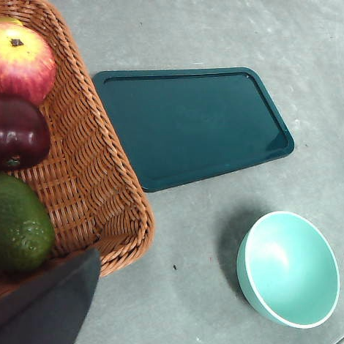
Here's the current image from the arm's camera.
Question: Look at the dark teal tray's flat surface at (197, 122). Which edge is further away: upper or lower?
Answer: the upper edge

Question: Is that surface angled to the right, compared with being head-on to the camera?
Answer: yes

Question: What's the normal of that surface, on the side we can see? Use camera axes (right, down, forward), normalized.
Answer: [0.32, -0.45, -0.83]

